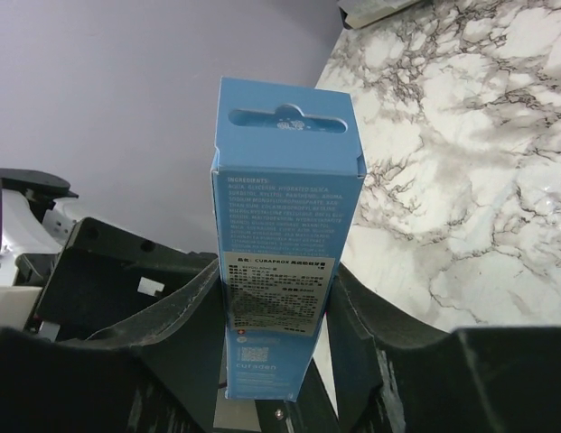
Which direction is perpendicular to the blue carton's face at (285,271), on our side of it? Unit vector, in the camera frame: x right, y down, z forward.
(-0.02, 0.70, -0.71)
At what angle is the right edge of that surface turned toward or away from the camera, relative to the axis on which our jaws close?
0°
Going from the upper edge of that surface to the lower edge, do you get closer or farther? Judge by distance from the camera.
farther
